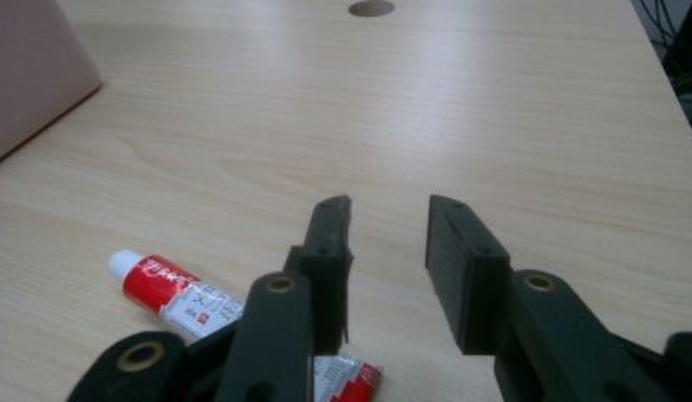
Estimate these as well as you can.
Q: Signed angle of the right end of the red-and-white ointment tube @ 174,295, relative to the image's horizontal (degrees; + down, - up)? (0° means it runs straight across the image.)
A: 30
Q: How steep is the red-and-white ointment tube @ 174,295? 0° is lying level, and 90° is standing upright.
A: 4 degrees
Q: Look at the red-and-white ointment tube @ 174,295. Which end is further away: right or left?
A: the left end
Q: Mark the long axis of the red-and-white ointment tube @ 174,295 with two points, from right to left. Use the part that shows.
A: 232,328 and 110,259
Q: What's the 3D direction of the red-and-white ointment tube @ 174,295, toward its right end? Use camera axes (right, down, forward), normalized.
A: [0.88, 0.34, -0.33]
